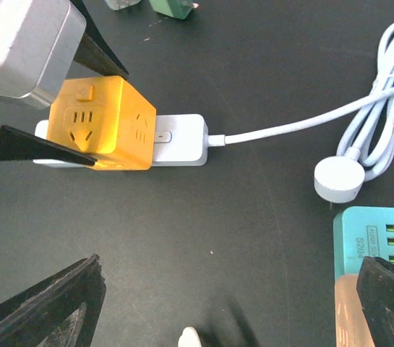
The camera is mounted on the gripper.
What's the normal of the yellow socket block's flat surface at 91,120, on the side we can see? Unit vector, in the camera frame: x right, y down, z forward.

[-0.19, -0.21, -0.96]

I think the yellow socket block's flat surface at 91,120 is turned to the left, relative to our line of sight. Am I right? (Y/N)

Y

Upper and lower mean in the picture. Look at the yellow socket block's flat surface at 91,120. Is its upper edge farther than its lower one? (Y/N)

Y

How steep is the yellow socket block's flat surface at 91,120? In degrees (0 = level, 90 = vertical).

7 deg.

